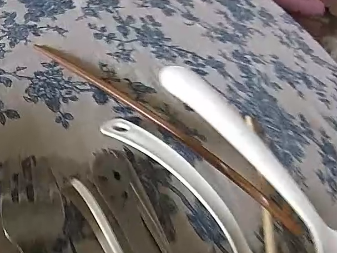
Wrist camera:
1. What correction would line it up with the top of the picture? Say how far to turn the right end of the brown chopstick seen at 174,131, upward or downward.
Turn it up by 35 degrees.
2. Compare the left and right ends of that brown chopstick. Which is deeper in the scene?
Left.
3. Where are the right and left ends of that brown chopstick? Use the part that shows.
301,234 and 33,46
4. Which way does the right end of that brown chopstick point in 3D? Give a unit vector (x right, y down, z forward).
(0.81, 0.54, -0.24)
